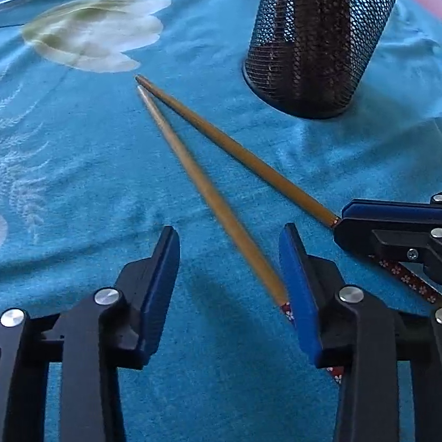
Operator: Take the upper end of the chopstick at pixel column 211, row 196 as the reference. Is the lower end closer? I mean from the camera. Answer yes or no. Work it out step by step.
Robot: Ends: lower column 288, row 302; upper column 137, row 86
Axis, upper to lower (right, down, forward): [0.53, 0.77, -0.35]
Result: Yes.
